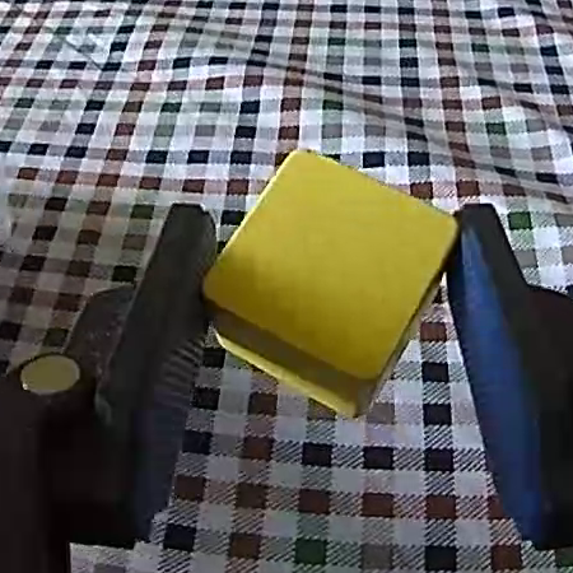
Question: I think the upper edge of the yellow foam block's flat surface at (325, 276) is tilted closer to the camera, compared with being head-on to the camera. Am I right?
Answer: no

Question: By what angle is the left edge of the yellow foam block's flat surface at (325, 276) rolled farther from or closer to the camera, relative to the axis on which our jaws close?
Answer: closer by 1 degree

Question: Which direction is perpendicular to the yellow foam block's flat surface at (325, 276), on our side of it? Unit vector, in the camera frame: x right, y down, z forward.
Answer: (-0.03, -0.29, -0.96)

